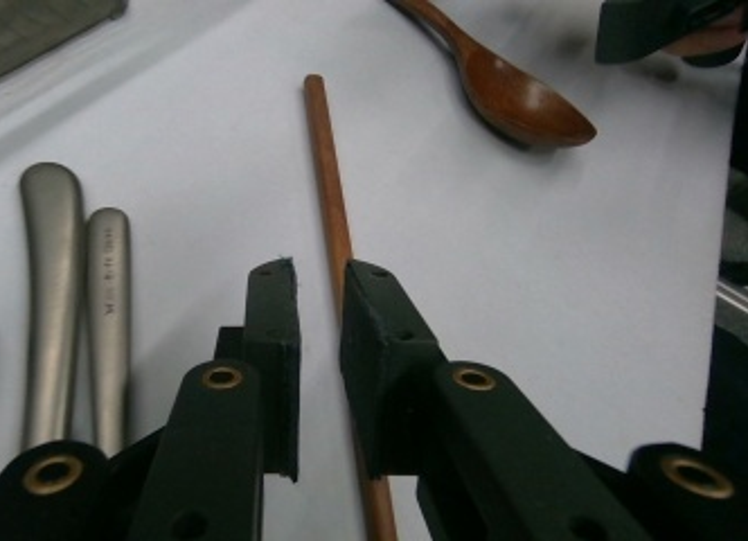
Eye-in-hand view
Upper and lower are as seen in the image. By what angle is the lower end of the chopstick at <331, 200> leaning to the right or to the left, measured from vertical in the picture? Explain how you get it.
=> Ends: lower <346, 320>; upper <314, 74>
Result: 8° to the right
